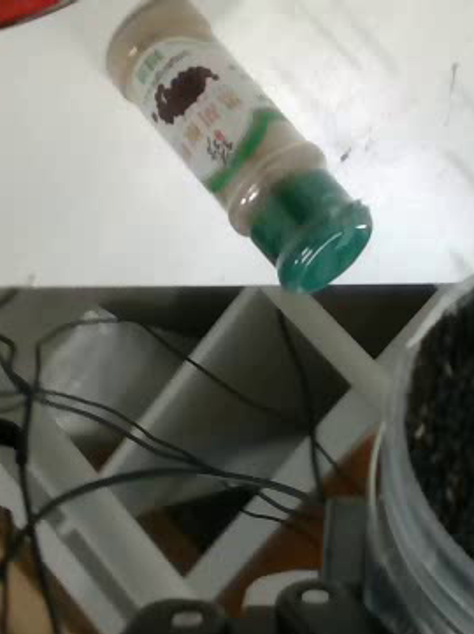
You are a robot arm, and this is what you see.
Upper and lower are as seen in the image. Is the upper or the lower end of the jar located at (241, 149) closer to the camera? lower
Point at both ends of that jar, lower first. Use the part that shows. (346, 268) and (126, 19)
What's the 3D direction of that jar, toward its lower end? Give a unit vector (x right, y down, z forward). (0.59, 0.71, -0.38)
